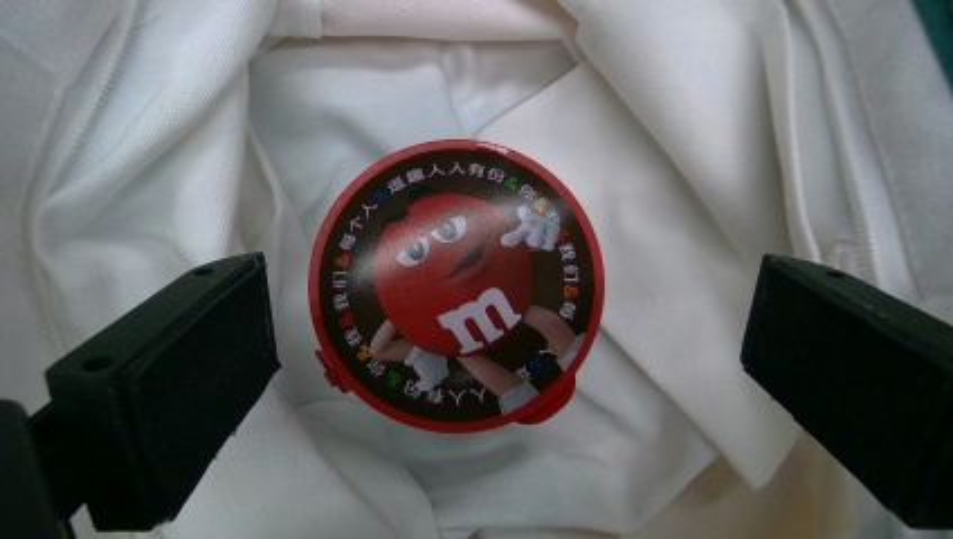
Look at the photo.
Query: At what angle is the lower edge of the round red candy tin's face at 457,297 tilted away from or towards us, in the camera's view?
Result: 5 deg towards
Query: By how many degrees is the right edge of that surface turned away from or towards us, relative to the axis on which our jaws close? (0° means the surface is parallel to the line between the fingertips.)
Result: 1 deg away
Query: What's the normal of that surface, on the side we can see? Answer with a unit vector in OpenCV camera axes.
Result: x=0.02, y=-0.14, z=-0.99
